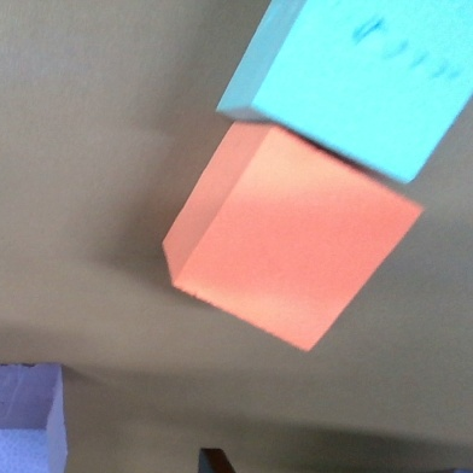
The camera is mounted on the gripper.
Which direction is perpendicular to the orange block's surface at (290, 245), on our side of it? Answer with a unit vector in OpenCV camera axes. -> (0.21, 0.24, -0.95)
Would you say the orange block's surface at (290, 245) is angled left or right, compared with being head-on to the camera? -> right
